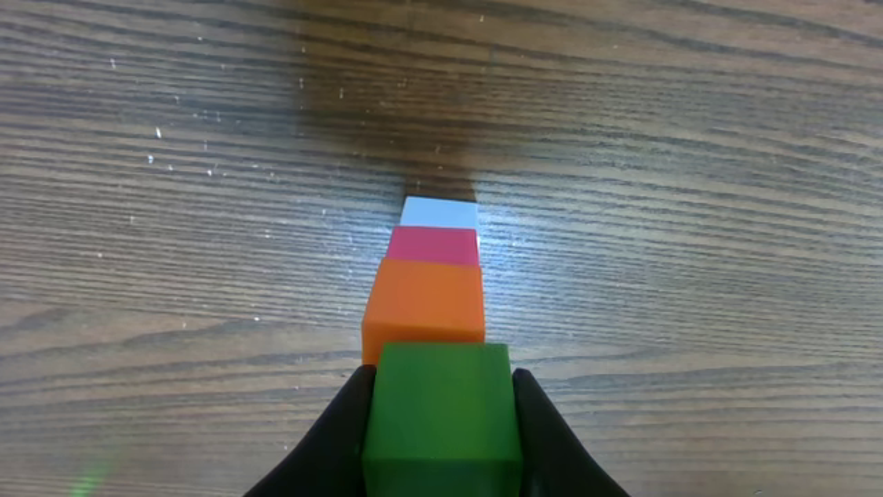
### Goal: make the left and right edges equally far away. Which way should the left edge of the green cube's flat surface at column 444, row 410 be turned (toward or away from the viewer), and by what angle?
Turn it away from the viewer by 1°

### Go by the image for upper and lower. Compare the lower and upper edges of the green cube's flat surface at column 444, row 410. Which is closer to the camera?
Lower

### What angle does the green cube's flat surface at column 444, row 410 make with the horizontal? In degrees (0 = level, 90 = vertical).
75°

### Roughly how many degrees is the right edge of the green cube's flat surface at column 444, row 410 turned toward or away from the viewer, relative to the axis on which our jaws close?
Toward by 1°

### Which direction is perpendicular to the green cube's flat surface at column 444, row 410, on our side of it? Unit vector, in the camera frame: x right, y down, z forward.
(0.00, -0.72, -0.69)

